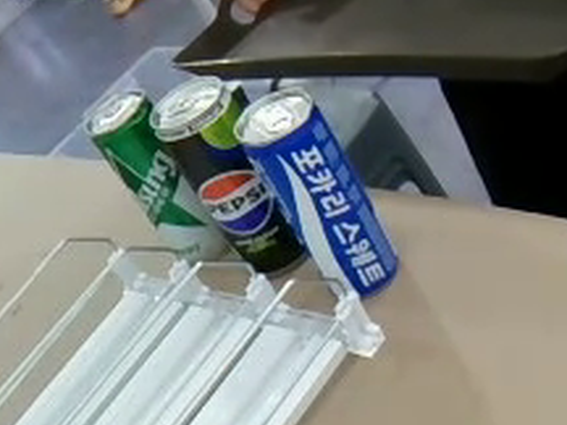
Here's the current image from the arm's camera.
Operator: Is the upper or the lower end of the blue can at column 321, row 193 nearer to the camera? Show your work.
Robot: Ends: lower column 377, row 291; upper column 261, row 97
Axis, upper to lower (right, down, forward): (0.47, 0.76, 0.44)
Result: the upper end
